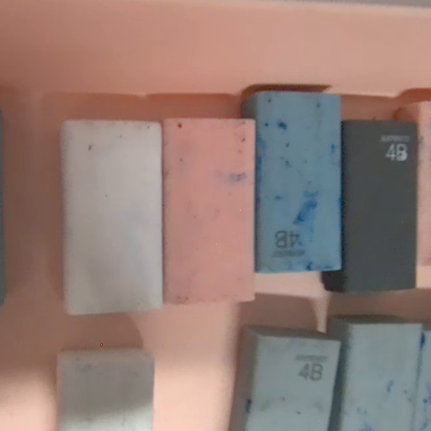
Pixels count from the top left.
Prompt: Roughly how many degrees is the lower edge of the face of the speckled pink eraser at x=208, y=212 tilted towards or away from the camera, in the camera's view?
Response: Away by 3°.

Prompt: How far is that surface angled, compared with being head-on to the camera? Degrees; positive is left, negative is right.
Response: -23

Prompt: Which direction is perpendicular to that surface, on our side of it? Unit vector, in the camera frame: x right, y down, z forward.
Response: [0.41, 0.05, -0.91]

